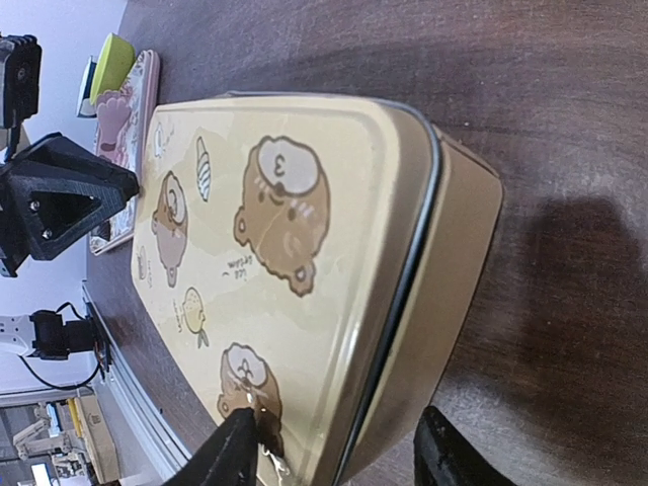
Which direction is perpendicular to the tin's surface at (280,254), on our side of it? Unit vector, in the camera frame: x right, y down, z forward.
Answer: x=-0.72, y=-0.01, z=-0.69
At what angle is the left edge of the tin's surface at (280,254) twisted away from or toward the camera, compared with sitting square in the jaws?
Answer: Away from the camera by 44°.
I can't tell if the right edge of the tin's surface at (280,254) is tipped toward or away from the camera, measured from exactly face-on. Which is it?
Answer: Toward the camera.
